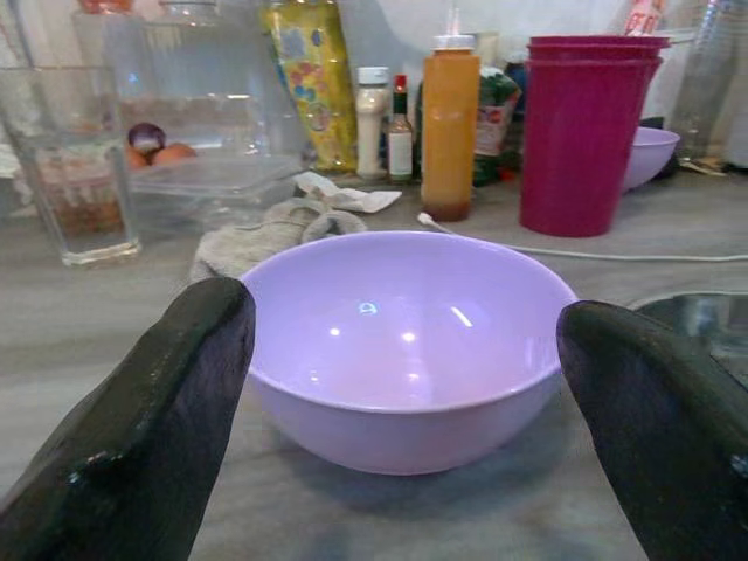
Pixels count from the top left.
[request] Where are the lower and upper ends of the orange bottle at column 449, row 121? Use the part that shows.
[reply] column 443, row 220 and column 456, row 8
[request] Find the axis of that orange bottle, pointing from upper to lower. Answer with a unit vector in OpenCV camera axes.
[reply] [-0.01, 0.94, 0.34]
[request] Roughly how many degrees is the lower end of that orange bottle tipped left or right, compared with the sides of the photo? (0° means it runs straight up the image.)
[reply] 4° left
